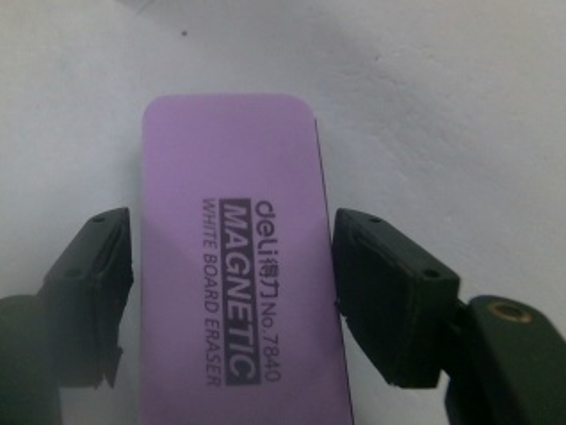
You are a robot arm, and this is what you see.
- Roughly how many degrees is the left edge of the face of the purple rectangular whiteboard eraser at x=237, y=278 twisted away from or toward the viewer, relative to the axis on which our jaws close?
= 0 deg
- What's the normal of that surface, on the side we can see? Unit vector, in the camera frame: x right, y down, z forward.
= [0.22, -0.22, -0.95]
